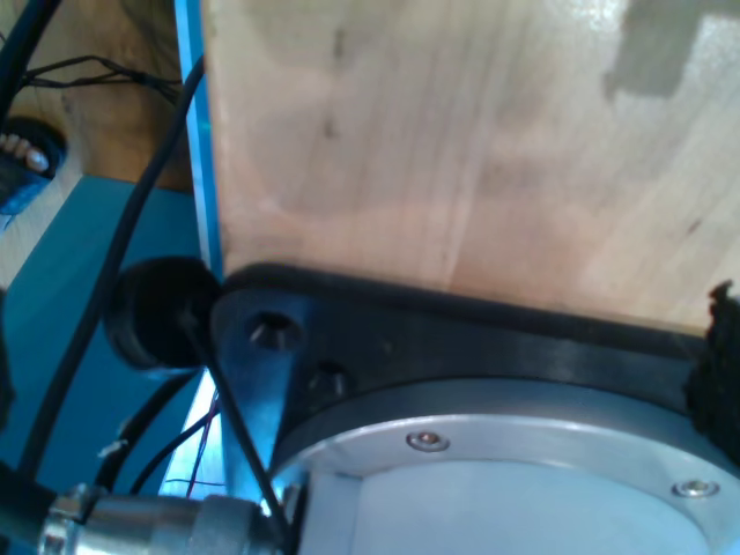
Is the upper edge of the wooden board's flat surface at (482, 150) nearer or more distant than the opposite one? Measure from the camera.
nearer
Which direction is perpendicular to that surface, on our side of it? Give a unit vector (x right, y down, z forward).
x=-0.13, y=0.70, z=-0.70
